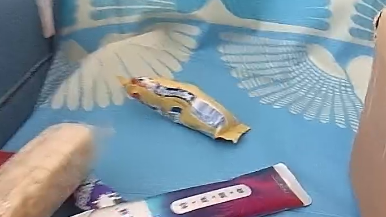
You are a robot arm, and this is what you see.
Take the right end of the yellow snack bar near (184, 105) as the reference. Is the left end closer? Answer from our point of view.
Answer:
nope
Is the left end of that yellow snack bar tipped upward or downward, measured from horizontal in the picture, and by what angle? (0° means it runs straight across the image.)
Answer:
25 deg up
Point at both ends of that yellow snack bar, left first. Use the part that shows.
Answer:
(120, 78) and (246, 136)
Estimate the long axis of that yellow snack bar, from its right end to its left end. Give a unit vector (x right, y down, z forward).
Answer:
[-0.84, -0.40, 0.36]
